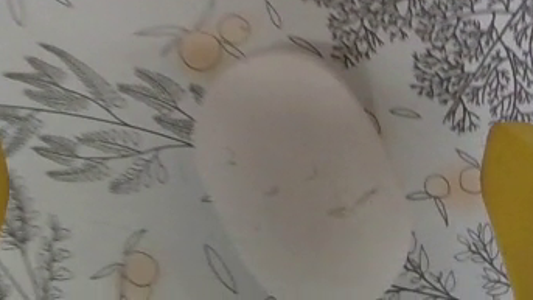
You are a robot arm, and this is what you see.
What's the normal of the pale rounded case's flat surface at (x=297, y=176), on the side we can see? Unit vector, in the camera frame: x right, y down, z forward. x=-0.11, y=0.22, z=-0.97
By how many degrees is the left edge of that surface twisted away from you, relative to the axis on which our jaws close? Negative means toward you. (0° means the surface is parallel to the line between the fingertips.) 9
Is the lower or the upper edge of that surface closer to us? upper
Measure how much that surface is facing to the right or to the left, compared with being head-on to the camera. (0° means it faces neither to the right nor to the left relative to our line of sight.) 4° left
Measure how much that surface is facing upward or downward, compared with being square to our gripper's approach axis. 33° up
